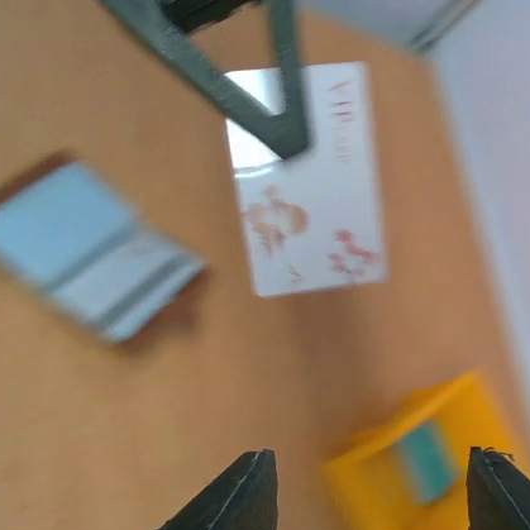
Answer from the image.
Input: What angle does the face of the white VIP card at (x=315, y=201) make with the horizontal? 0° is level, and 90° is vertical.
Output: 46°
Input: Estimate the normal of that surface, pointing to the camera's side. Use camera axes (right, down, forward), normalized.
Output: [-0.06, 0.19, -0.98]
